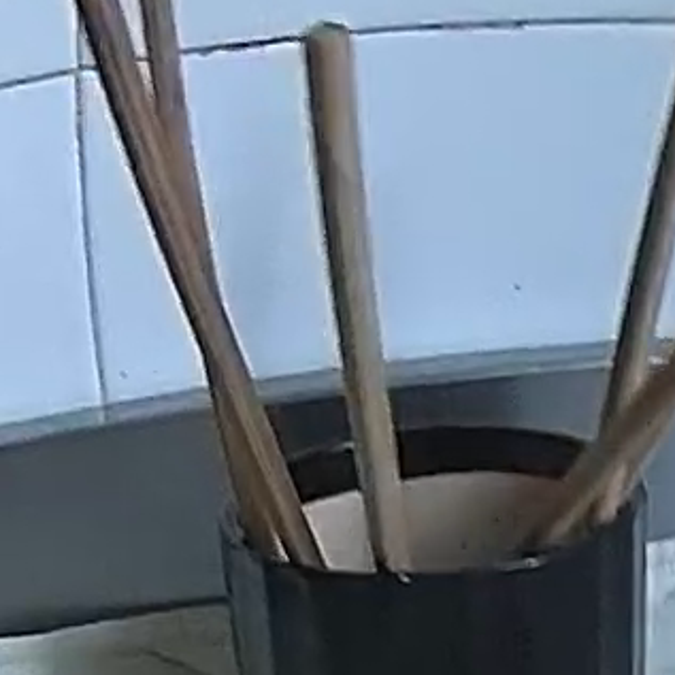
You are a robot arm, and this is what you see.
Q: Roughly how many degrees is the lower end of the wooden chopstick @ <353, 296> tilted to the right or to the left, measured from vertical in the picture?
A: 7° to the right
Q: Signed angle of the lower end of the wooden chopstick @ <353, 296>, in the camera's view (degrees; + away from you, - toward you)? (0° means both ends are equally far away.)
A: 39
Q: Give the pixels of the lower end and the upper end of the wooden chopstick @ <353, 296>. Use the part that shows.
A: <395, 571> and <326, 22>
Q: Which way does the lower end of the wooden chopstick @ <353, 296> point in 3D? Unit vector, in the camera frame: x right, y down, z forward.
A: [0.14, 0.77, 0.62]
